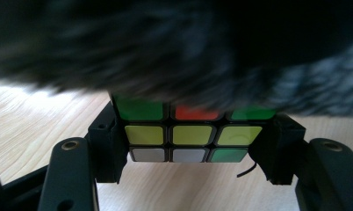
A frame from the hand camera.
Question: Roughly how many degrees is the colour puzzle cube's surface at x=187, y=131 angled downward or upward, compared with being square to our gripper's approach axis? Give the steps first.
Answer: Normal (right, down, forward): (0.02, 0.70, -0.72)
Fingers: (-0.05, -0.30, 0.95)
Result: down by 27°

